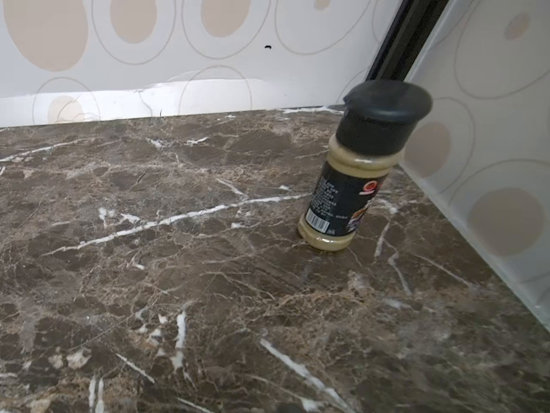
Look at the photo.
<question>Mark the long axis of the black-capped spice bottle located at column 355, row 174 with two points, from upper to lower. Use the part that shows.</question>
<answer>column 400, row 81 and column 318, row 249</answer>
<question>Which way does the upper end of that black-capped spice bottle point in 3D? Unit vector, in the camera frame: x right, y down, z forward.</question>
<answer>[0.19, -0.77, -0.61]</answer>
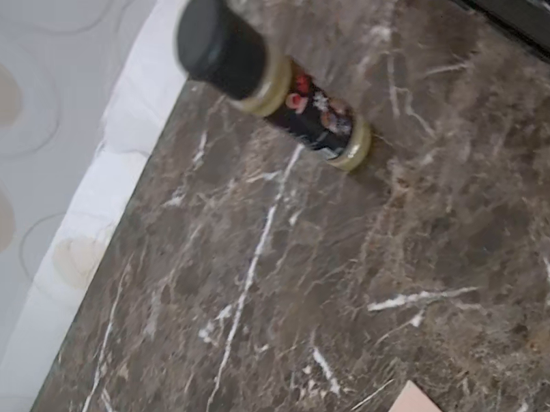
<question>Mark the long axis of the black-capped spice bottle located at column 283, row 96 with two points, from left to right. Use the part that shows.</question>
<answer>column 178, row 24 and column 368, row 153</answer>
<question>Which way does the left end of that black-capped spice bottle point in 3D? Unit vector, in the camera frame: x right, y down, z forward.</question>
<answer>[-0.80, -0.28, -0.53]</answer>
